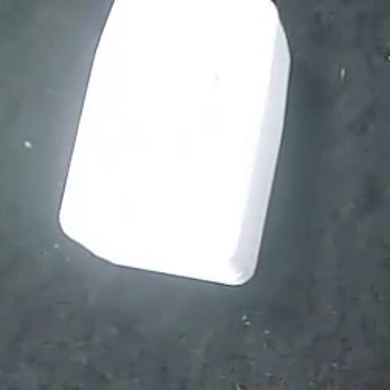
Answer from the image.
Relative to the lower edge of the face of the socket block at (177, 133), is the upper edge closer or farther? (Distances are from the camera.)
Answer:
Farther.
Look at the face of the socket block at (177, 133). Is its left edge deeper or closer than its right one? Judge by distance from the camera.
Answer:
Deeper.
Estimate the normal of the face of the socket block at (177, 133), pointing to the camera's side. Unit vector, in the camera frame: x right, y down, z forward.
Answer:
[-0.24, -0.30, -0.92]
